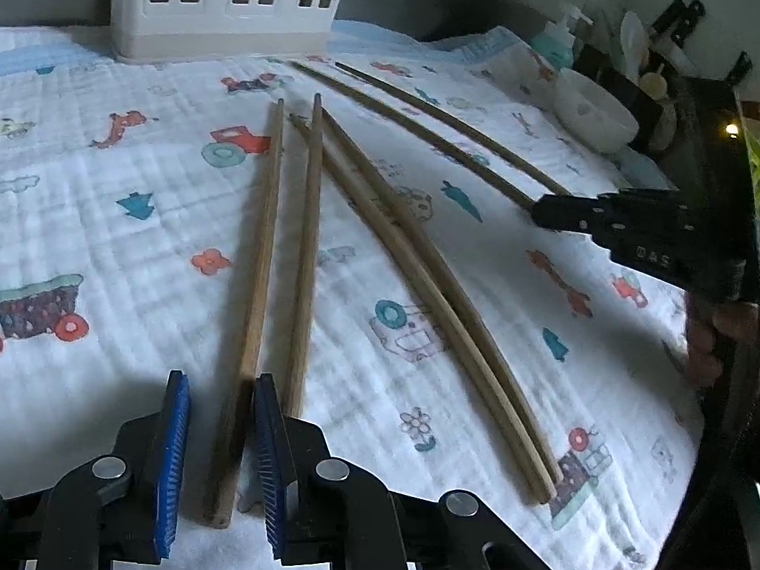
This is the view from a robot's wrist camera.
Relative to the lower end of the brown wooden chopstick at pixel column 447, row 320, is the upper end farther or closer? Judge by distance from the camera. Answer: farther
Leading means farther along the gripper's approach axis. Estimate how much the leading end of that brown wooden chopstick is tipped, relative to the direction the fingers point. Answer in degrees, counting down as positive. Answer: -37
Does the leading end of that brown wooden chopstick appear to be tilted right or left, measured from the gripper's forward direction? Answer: left
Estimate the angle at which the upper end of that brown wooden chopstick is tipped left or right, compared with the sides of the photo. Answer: left by 33°
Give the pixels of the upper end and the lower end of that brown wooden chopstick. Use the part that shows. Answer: column 320, row 150 and column 548, row 501
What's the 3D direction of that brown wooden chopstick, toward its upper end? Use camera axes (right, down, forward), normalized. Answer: [-0.51, -0.75, 0.42]
